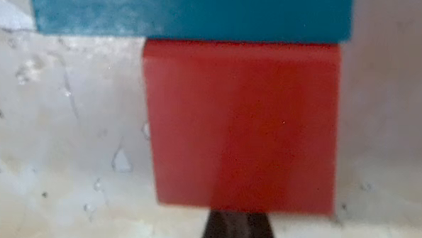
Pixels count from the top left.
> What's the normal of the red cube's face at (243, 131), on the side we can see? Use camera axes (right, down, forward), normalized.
x=-0.15, y=0.62, z=-0.77
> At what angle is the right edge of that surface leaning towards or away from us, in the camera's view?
7 degrees towards.
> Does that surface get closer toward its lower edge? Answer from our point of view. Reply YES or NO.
NO
